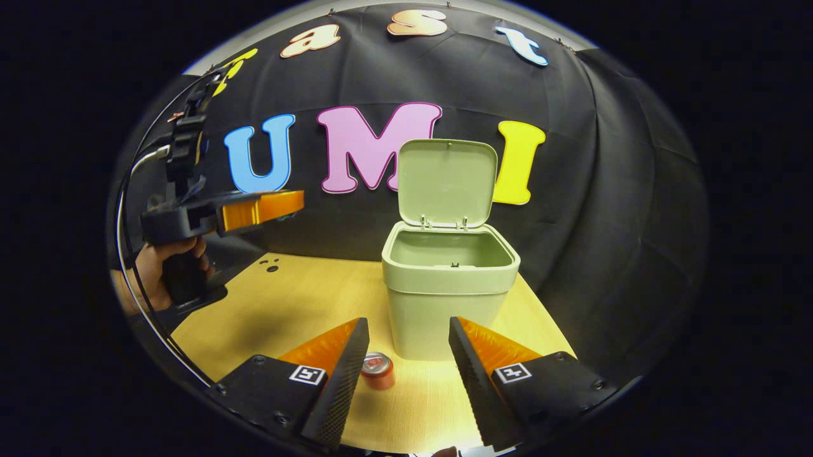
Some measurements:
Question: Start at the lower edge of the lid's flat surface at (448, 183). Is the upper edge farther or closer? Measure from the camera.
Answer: Closer

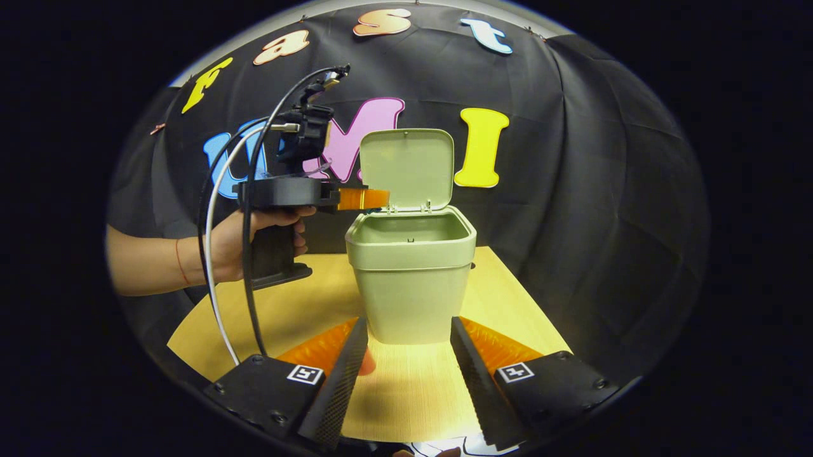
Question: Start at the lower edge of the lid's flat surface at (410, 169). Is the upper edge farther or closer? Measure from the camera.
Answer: Closer

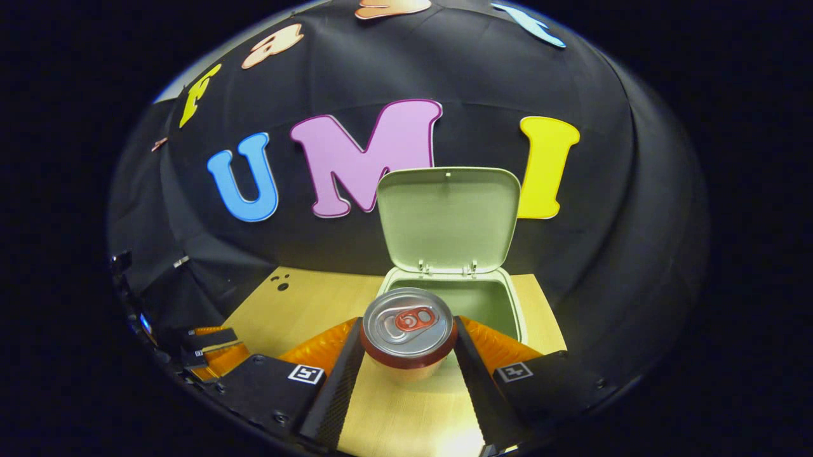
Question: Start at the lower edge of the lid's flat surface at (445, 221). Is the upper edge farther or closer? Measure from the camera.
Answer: Closer

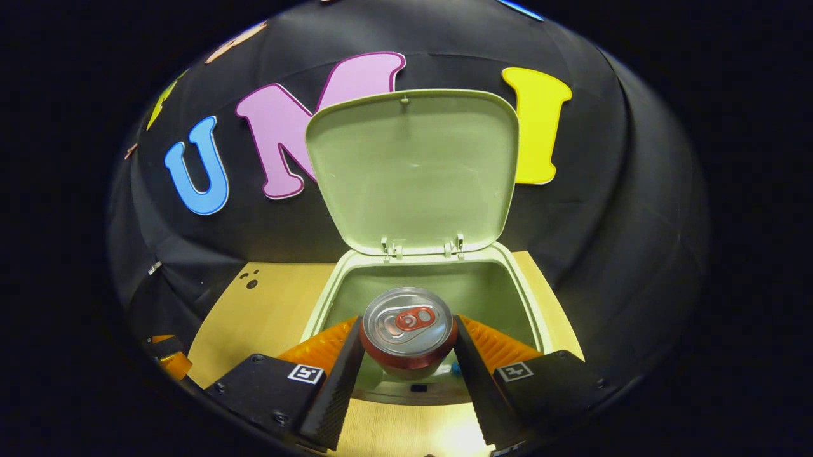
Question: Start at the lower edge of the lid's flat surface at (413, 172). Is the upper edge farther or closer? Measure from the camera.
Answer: Closer

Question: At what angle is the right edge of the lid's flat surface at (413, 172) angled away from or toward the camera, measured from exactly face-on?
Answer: 2 degrees toward the camera

